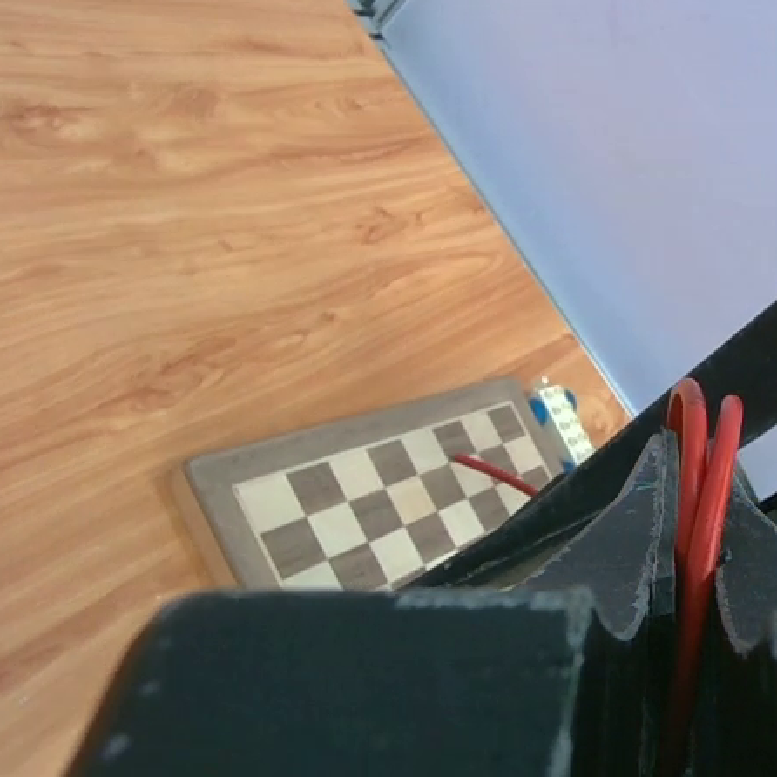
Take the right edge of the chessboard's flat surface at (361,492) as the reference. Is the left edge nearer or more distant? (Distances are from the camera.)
Nearer
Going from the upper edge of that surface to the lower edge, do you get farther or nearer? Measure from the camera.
Nearer
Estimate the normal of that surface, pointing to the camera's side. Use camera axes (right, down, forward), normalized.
[0.53, -0.45, -0.72]
